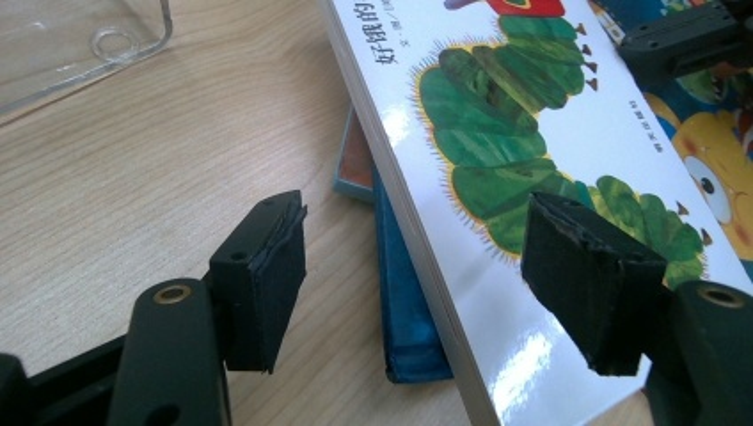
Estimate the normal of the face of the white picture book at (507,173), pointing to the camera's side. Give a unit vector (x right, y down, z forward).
[0.29, -0.33, -0.90]
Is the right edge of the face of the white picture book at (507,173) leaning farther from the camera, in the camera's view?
Yep
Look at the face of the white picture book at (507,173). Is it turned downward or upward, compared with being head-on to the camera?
Up
